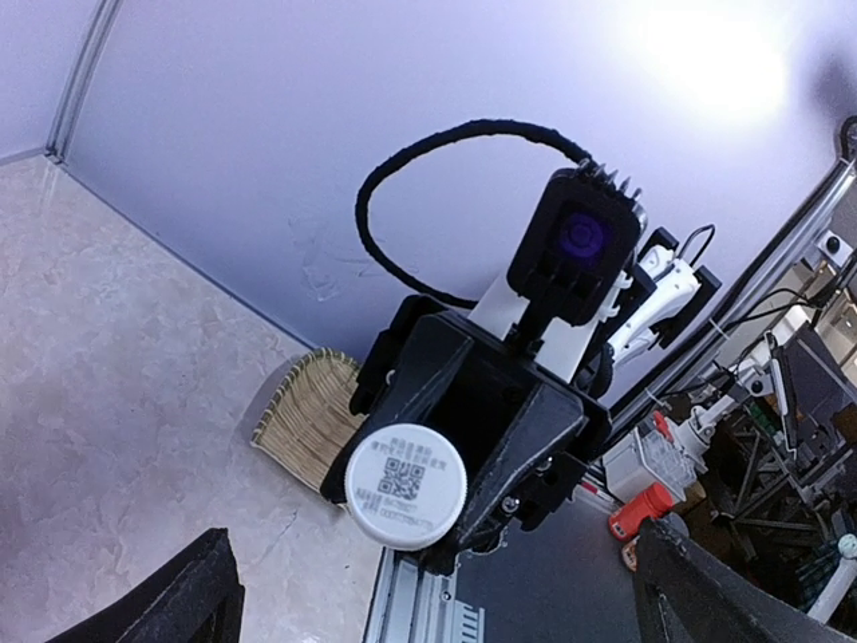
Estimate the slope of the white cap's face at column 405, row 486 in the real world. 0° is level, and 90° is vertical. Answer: 47 deg
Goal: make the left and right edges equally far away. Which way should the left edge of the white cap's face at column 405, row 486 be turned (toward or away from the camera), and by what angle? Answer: turn it toward the camera by 3 deg
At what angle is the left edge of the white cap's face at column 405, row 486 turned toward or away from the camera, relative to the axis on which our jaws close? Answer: toward the camera by 1 deg
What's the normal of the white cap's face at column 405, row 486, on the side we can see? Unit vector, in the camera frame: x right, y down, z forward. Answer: x=0.00, y=-0.44, z=-0.90
